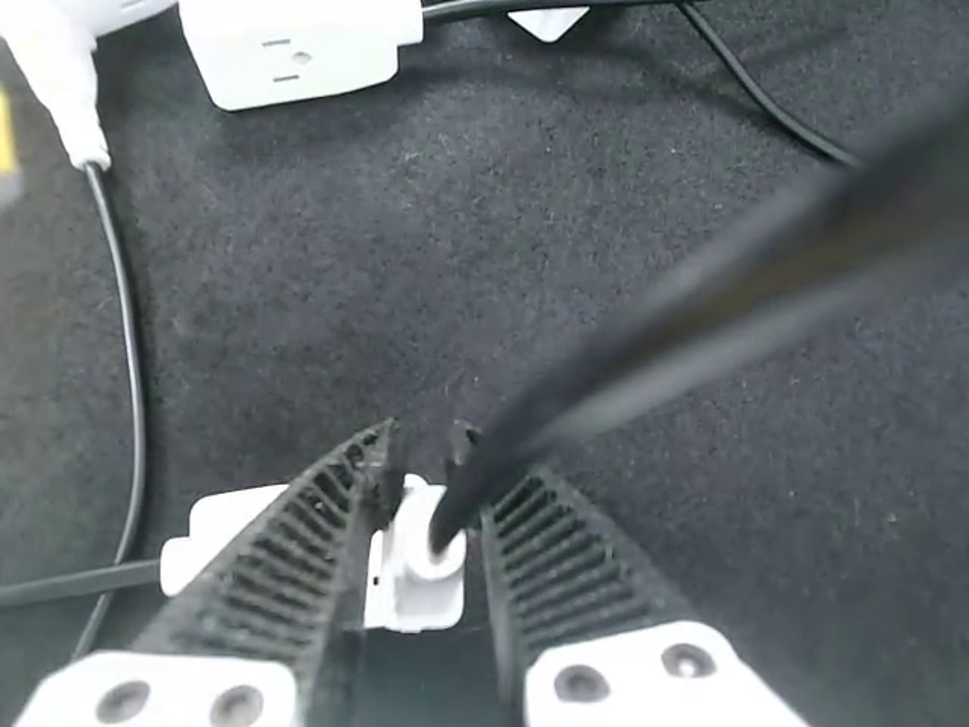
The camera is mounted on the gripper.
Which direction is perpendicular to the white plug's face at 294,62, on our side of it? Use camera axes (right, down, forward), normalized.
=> x=0.25, y=0.90, z=-0.35
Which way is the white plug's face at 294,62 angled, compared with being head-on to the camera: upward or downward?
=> Downward.
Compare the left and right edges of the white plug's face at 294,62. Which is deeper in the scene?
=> The right edge.
